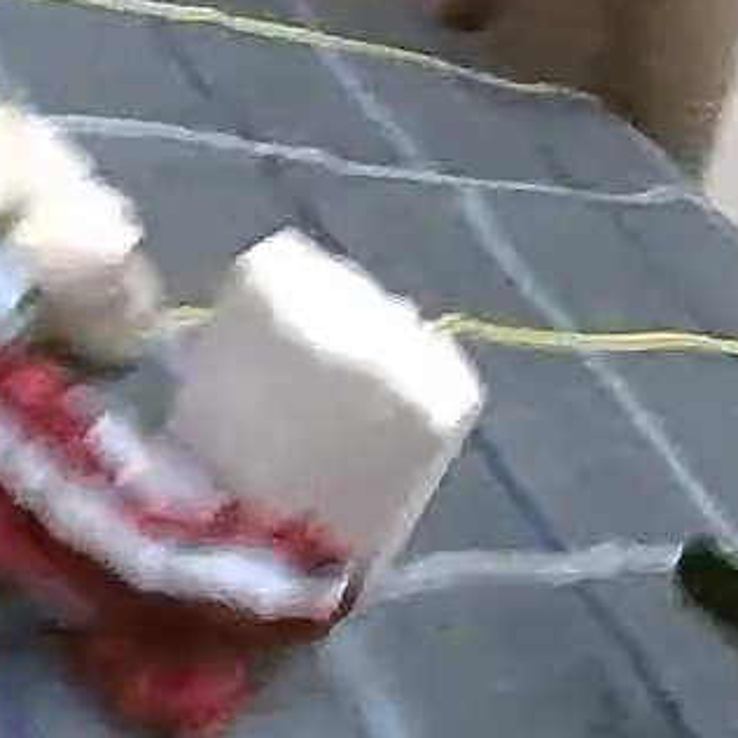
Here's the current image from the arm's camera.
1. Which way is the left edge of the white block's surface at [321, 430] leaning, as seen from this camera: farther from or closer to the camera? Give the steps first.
Normal (right, down, forward): x=-0.42, y=0.28, z=-0.86
Result: Farther from the camera
